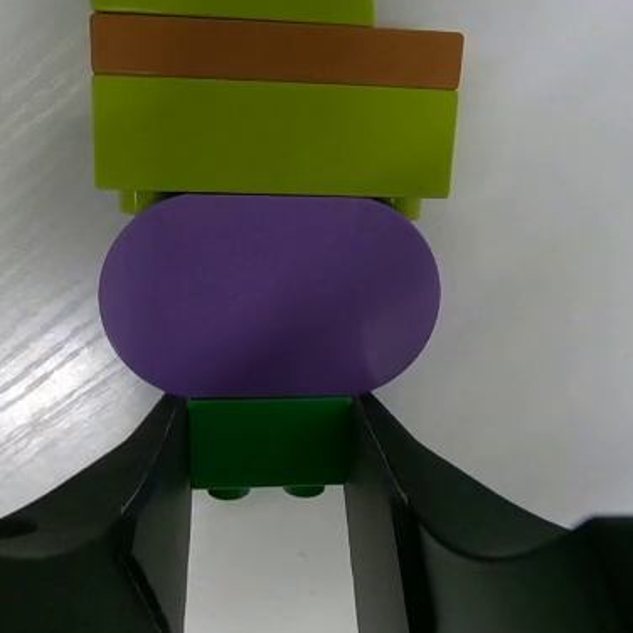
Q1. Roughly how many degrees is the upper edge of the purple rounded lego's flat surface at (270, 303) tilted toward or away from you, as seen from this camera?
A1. Toward me by 12°

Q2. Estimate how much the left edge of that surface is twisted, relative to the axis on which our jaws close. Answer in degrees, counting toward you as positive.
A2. 3

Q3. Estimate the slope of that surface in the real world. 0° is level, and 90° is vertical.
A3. 3°

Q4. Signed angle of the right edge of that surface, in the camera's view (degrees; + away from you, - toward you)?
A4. 3

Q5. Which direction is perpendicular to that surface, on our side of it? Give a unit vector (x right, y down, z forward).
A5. x=0.12, y=0.22, z=-0.97

